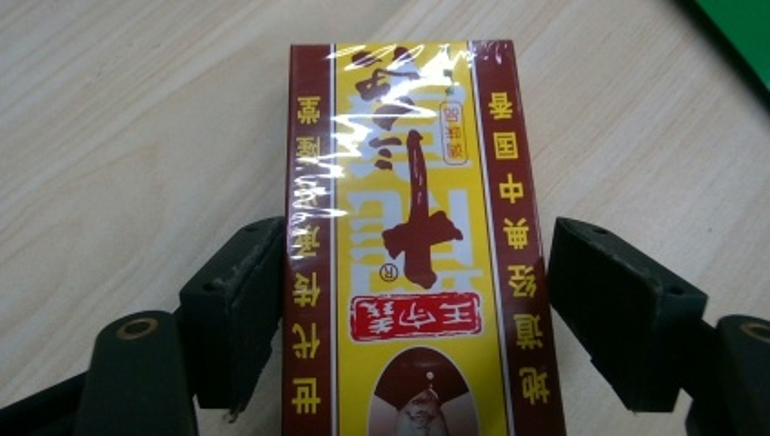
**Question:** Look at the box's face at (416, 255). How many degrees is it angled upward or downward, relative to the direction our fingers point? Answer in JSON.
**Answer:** {"direction": "up", "degrees": 31}

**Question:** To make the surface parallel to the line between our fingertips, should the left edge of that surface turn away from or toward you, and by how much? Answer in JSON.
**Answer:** {"turn": "none", "degrees": 0}

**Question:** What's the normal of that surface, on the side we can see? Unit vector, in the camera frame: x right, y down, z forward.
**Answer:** (0.00, -0.23, -0.97)

